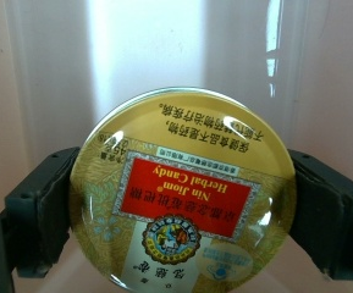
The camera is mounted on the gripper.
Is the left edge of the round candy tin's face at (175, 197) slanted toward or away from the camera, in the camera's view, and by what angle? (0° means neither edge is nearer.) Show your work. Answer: Normal (right, down, forward): x=0.08, y=0.23, z=-0.97
Result: 5° toward the camera.
